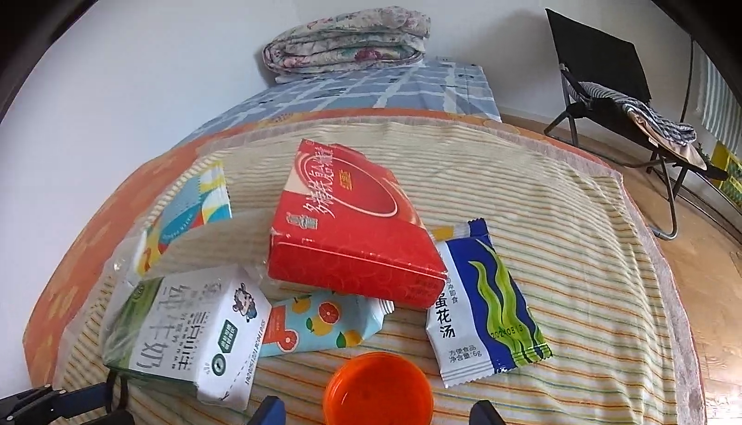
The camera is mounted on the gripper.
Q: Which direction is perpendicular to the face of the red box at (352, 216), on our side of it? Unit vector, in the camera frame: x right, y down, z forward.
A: [0.38, -0.82, -0.42]
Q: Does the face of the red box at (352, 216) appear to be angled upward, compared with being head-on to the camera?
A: yes
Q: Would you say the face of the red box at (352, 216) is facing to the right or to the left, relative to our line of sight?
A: right
